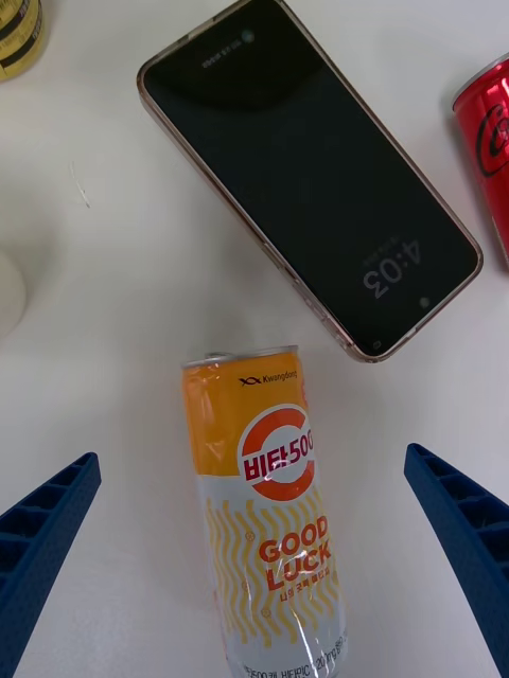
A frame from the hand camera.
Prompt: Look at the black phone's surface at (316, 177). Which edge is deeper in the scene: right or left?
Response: Right

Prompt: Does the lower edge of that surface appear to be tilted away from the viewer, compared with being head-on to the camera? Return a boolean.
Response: False

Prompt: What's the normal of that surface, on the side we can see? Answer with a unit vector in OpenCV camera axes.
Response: (0.14, -0.08, -0.99)

